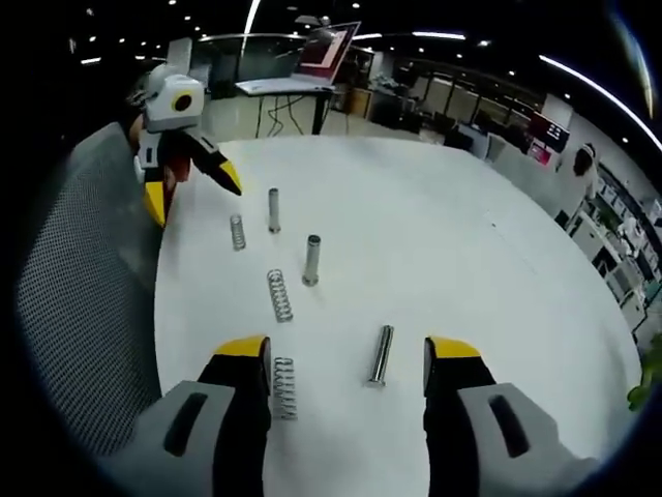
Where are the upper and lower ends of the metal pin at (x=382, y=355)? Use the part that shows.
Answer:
(x=388, y=325) and (x=375, y=385)
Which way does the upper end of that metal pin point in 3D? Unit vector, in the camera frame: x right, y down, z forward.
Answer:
x=0.32, y=-0.61, z=0.72
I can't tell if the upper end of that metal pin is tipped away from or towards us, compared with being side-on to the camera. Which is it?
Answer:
away
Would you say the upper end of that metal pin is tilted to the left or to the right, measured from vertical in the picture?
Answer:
right
